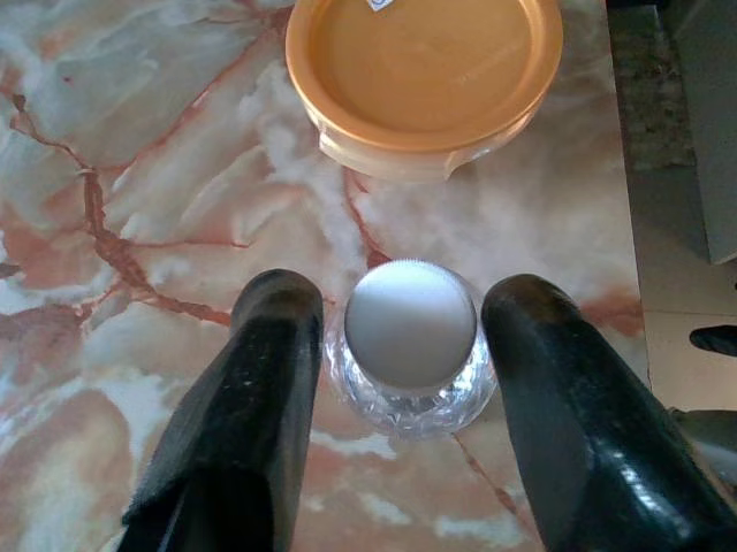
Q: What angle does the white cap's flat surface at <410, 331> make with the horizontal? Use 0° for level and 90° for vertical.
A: 0 degrees
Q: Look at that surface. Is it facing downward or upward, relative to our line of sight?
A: Upward
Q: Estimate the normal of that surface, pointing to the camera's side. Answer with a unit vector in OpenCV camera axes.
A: [-0.12, -0.29, -0.95]
